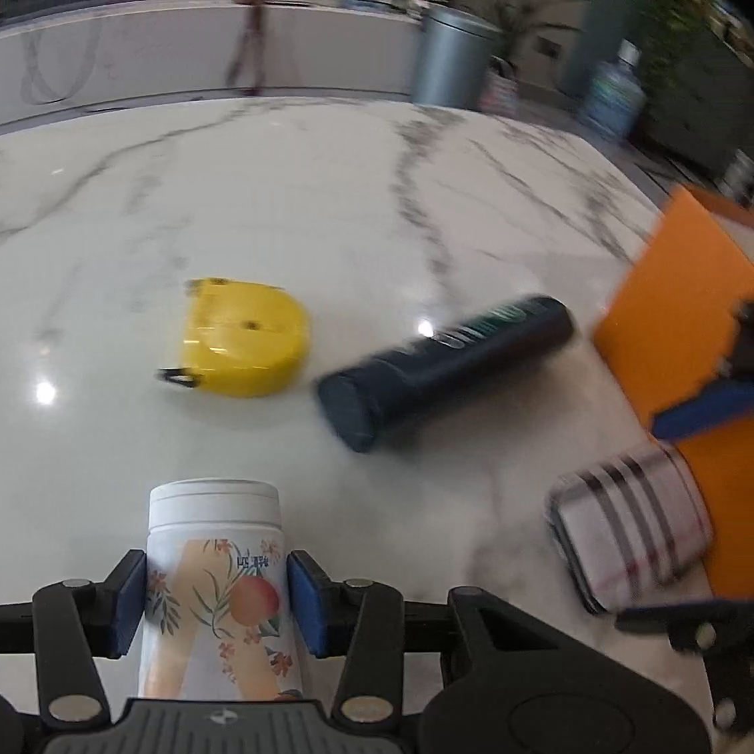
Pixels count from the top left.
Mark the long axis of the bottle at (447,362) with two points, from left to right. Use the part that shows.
(326,417) and (566,307)

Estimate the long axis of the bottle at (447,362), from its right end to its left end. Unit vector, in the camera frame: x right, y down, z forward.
[-0.77, 0.33, -0.55]

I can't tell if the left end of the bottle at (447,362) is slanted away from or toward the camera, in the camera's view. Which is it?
toward

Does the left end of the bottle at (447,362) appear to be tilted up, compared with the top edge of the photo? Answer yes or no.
no

